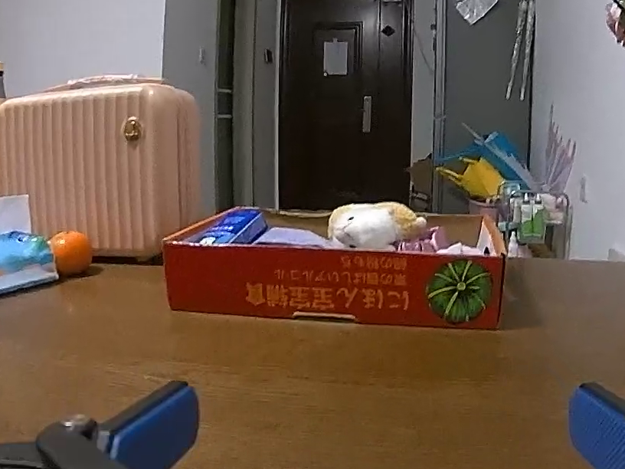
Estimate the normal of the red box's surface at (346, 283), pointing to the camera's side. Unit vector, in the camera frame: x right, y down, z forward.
(-0.22, 0.23, -0.95)
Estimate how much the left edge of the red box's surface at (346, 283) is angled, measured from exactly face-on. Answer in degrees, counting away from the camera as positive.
10
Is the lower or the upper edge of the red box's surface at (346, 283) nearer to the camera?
Upper.
